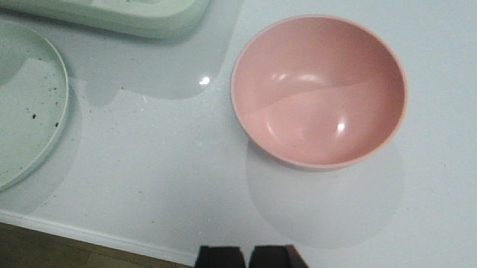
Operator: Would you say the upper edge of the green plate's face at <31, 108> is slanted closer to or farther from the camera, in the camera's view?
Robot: Farther from the camera
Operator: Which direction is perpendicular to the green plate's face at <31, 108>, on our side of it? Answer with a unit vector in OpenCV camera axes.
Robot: (-0.02, -0.43, -0.90)
